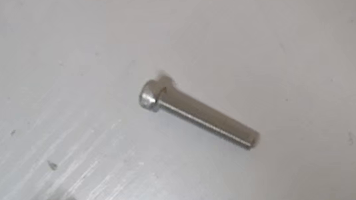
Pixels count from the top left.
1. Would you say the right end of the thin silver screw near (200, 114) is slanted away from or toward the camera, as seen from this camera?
toward
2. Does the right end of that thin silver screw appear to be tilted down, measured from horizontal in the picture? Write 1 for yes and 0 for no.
1
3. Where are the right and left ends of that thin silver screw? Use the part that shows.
(256, 142) and (143, 86)
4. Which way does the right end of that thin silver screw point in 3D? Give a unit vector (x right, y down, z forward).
(0.87, 0.40, -0.30)
